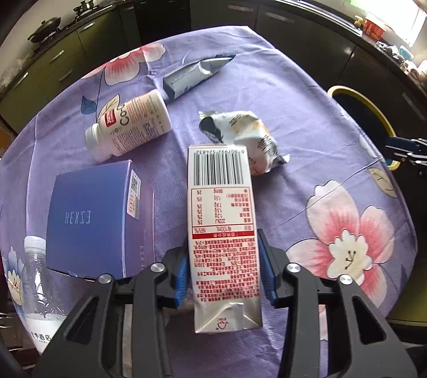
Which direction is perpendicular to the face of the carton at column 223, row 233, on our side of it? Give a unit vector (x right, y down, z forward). [0.04, -0.31, -0.95]
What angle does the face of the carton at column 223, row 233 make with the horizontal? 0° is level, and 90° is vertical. 4°
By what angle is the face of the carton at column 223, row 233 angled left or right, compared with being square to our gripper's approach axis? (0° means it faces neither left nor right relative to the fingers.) right by 6°
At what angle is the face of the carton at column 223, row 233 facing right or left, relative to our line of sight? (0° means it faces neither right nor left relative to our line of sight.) right by 5°
